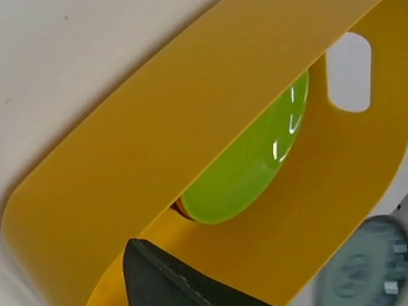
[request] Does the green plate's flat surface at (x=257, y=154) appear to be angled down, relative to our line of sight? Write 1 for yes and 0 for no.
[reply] 1
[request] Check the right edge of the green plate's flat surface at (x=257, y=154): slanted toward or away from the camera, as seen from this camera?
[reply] away from the camera
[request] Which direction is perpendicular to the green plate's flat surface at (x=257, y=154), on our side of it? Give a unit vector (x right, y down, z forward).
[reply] (0.69, 0.32, -0.64)
